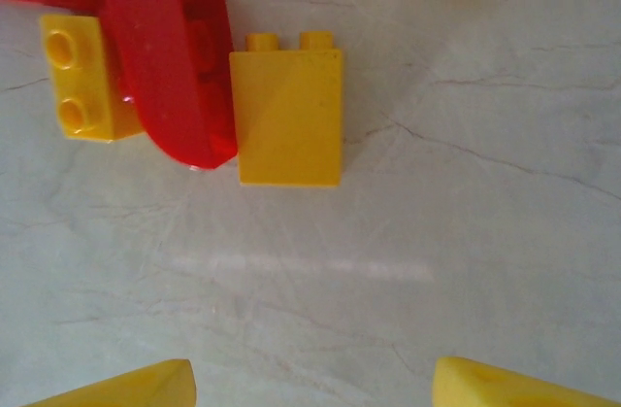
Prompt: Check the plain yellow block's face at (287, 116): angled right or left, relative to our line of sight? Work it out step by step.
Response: Normal (right, down, forward): x=-0.13, y=0.32, z=-0.94
Result: Left.

